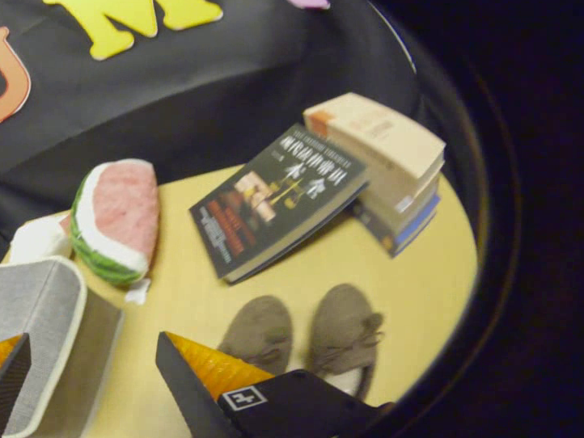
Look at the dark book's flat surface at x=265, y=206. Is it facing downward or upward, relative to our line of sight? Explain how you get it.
Normal (right, down, forward): [-0.27, -0.50, -0.83]
Result: Upward.
